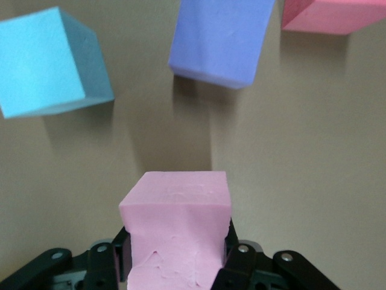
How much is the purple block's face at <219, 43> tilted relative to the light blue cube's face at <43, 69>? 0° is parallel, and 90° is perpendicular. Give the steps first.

Normal (right, down, forward): [-0.01, 0.17, -0.98]
Other normal: [0.01, 0.17, -0.99]
Result: 1 degree.

